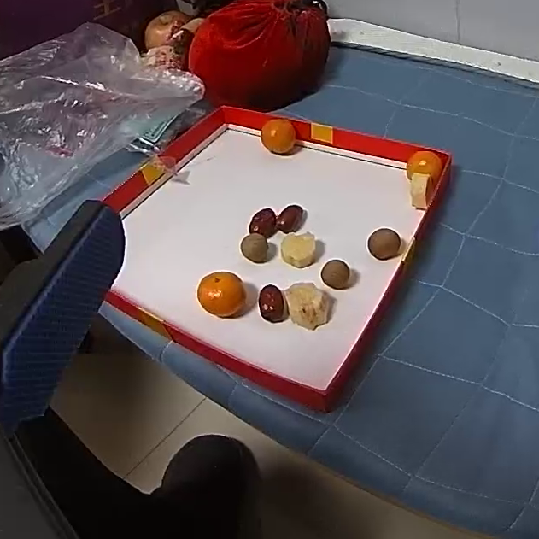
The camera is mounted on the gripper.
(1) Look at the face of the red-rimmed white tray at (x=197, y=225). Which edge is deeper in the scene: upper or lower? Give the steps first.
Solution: Normal (right, down, forward): x=-0.15, y=-0.65, z=-0.74
Result: the upper edge
